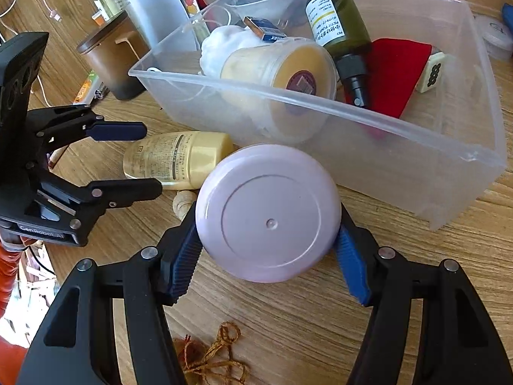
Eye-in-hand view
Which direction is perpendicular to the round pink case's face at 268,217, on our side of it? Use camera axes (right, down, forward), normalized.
[0.06, 0.16, -0.99]
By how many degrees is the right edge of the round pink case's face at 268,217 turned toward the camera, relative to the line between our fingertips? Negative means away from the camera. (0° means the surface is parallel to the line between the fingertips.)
-5
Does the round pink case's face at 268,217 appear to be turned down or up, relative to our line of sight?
down
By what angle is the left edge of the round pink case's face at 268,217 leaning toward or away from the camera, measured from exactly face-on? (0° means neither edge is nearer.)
toward the camera by 6 degrees
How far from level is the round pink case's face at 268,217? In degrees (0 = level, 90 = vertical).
40 degrees
